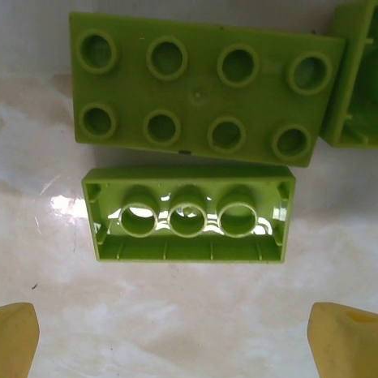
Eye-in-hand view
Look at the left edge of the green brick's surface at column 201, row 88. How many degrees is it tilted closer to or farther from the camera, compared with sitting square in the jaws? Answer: Farther by 5°
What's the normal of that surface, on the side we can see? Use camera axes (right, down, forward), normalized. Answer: (-0.03, 0.40, -0.92)
